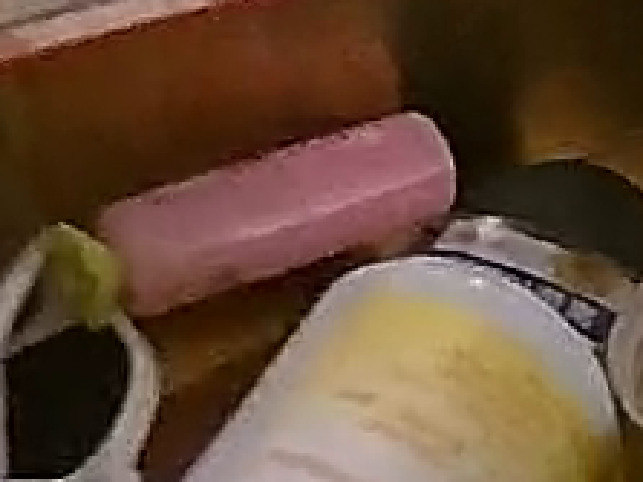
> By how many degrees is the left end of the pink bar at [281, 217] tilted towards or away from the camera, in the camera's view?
23° towards the camera
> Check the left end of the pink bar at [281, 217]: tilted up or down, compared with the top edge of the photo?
down
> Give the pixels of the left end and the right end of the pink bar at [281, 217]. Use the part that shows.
[108, 271] and [454, 163]
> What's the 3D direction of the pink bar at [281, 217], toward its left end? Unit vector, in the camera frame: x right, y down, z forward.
(-0.87, 0.28, -0.40)
